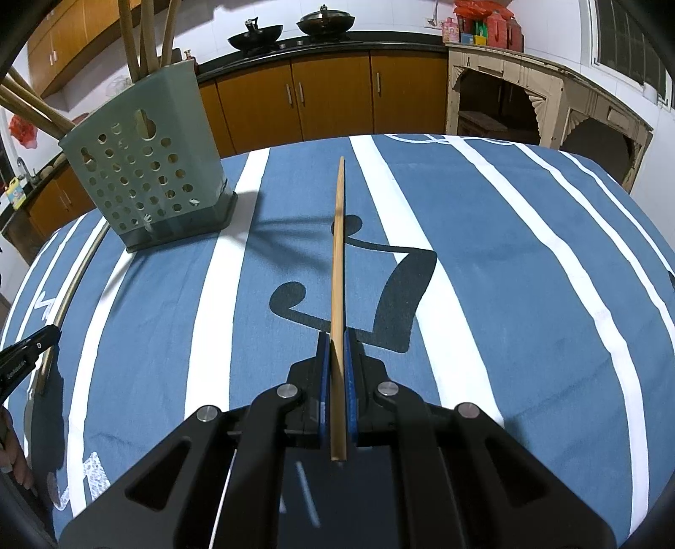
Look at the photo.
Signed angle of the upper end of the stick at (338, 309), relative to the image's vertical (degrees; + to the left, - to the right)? -1
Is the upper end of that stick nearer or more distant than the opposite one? More distant
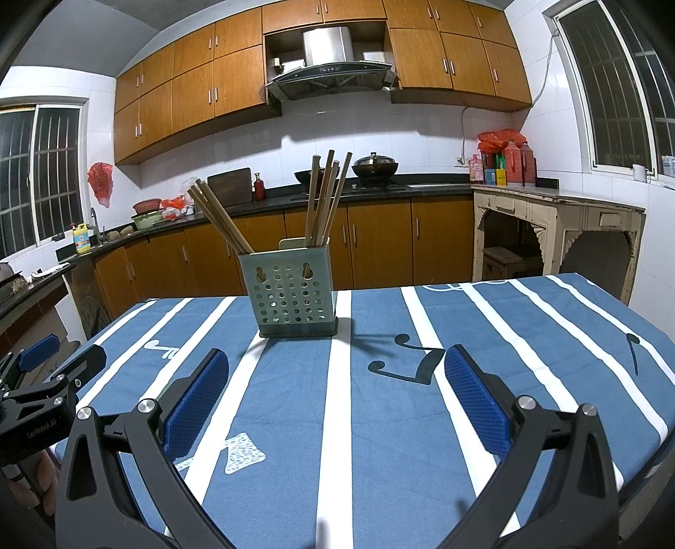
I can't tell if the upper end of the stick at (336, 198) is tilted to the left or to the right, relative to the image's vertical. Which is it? Right
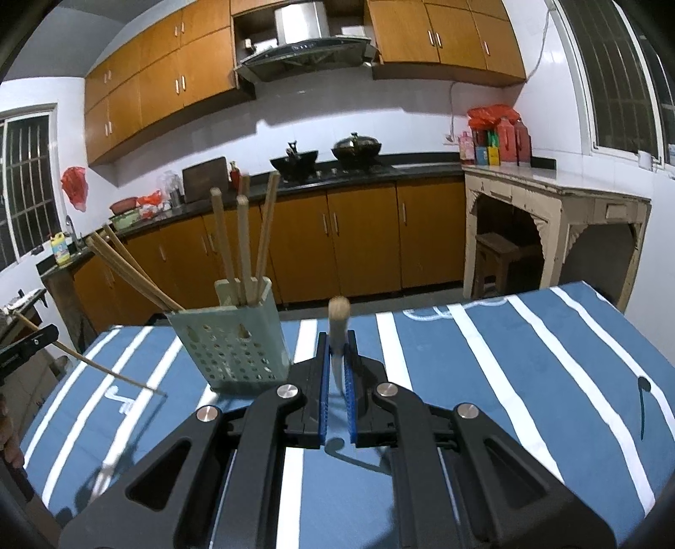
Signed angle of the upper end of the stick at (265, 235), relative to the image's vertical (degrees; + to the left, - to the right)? -8
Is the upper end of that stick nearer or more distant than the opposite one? Nearer
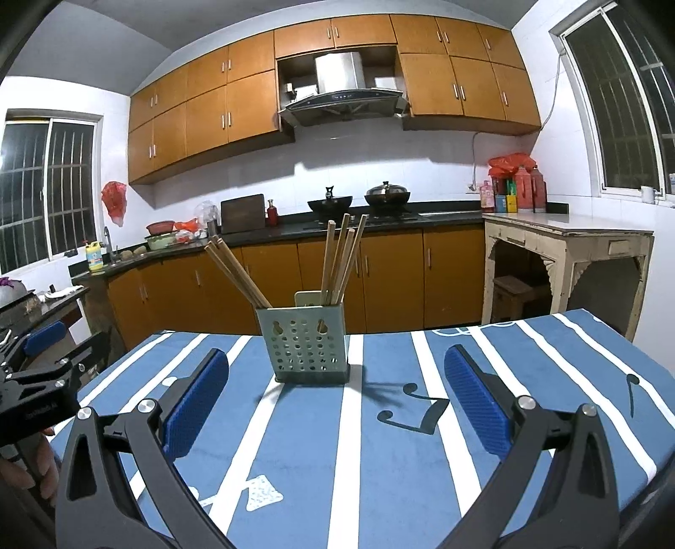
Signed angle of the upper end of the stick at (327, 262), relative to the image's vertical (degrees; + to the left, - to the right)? -7
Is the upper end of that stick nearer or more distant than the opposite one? Nearer
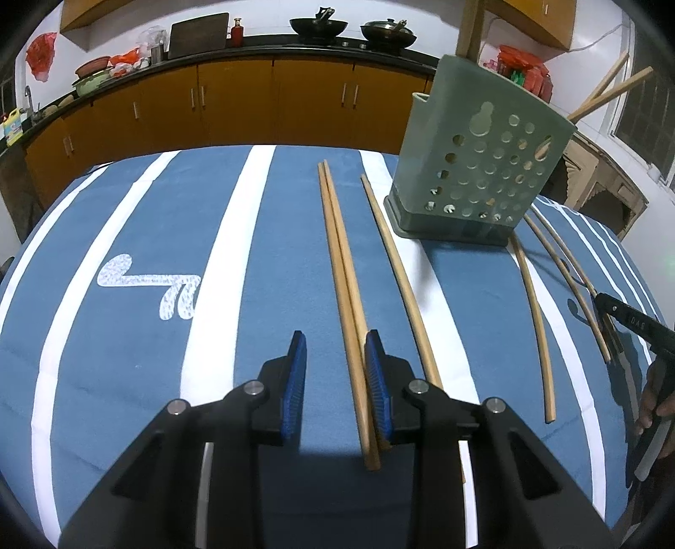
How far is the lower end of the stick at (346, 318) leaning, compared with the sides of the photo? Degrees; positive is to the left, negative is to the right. -10
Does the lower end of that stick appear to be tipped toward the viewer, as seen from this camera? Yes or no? Yes
